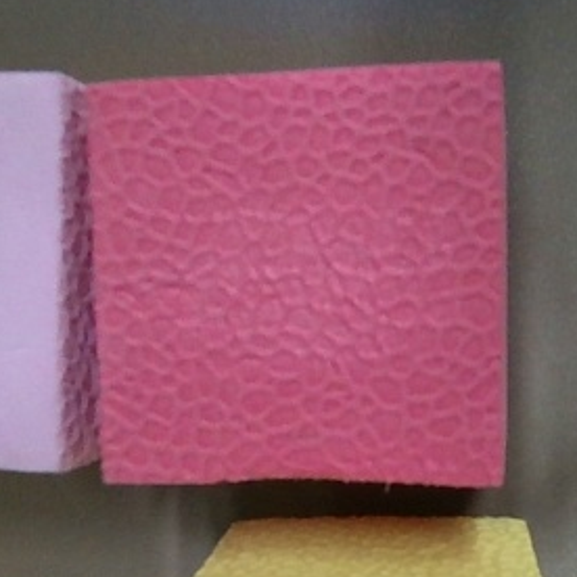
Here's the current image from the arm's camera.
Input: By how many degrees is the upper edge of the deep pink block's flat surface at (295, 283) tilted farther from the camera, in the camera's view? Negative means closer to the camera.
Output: 4
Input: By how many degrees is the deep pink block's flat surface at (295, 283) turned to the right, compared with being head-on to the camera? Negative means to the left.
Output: -15
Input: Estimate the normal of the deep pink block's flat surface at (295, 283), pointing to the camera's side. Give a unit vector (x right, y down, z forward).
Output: (-0.27, -0.06, -0.96)
